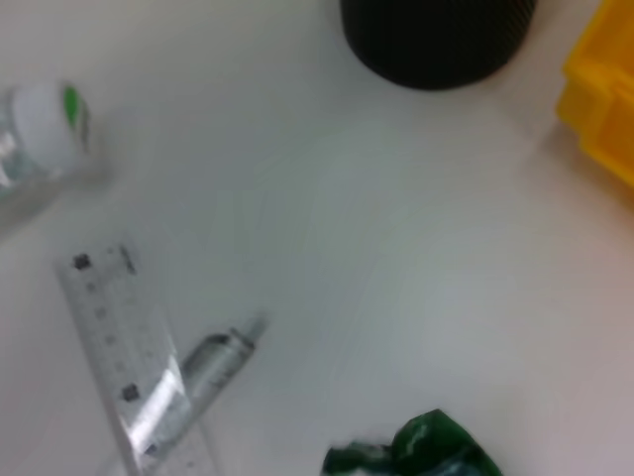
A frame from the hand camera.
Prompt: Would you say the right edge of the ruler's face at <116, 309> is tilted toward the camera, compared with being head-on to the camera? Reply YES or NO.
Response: YES

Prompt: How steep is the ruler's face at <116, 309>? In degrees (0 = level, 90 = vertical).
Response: 1 degree

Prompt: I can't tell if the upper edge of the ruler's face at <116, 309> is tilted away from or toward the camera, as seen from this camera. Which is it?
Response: away

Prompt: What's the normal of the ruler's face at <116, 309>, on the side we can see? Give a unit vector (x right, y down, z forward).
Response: (-0.11, -0.31, -0.94)

